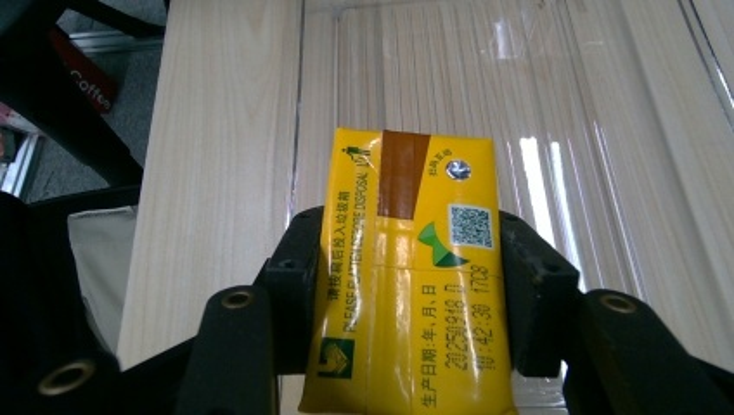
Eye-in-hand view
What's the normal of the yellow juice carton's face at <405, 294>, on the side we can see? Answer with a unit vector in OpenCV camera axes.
(-0.08, -0.38, -0.92)
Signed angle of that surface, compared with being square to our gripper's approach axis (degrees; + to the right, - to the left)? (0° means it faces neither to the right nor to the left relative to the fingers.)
-6
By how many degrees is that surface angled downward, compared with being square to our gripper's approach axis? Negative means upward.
-40
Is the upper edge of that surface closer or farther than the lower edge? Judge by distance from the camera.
Farther.
